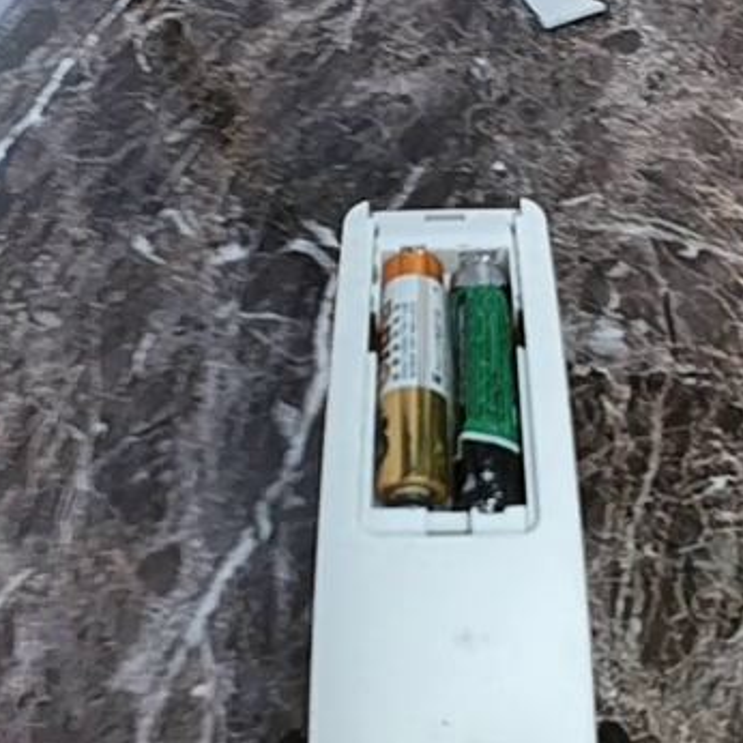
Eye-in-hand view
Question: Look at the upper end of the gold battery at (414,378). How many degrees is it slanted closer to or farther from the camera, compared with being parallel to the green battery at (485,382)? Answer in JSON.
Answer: {"direction": "closer", "degrees": 1}

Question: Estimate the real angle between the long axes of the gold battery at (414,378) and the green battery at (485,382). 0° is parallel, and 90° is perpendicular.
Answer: 2°

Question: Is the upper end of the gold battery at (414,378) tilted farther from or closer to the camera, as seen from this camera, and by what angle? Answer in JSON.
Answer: {"direction": "farther", "degrees": 33}

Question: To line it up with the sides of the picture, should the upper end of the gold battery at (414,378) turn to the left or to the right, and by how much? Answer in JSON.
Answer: {"turn": "right", "degrees": 1}

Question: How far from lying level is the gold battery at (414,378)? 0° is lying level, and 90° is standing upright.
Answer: 4°

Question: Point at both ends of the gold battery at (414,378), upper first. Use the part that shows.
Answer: (413,250) and (416,505)

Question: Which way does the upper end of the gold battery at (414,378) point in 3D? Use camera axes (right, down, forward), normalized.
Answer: (0.02, -0.84, 0.54)

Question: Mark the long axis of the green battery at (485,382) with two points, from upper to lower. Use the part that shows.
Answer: (480,253) and (489,510)

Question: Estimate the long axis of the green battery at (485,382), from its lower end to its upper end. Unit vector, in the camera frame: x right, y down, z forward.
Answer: (0.05, -0.83, 0.55)

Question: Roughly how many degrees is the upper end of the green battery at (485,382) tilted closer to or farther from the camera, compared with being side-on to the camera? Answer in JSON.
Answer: {"direction": "farther", "degrees": 34}

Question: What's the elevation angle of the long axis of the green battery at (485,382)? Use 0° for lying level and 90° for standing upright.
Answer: 5°

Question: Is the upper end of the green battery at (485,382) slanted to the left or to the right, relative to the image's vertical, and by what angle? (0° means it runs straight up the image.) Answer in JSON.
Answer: {"direction": "left", "degrees": 2}

